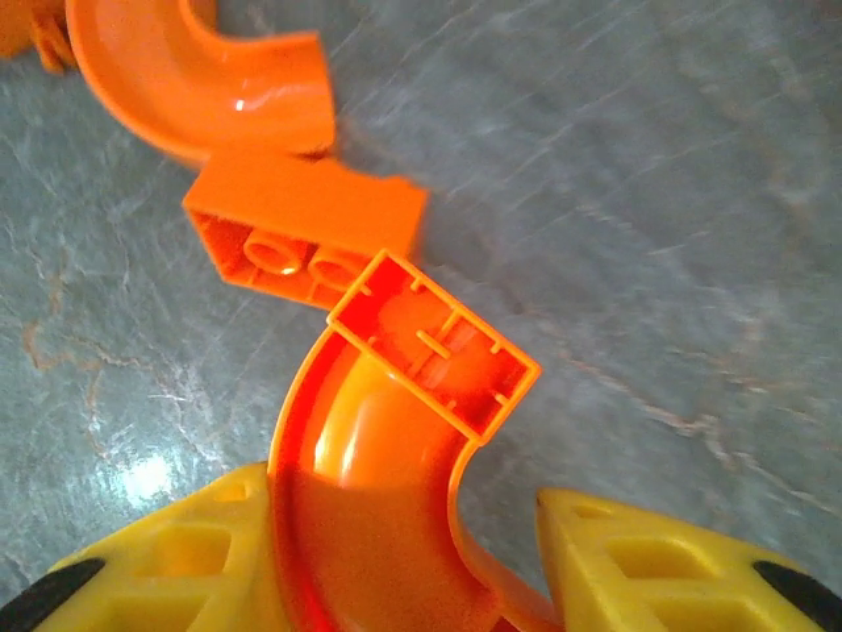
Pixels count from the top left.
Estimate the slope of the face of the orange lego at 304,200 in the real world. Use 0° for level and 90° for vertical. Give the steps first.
Normal (right, down, forward): (0.04, -0.43, -0.90)
Up: (-0.04, -0.12, -0.99)
Result: 19 deg
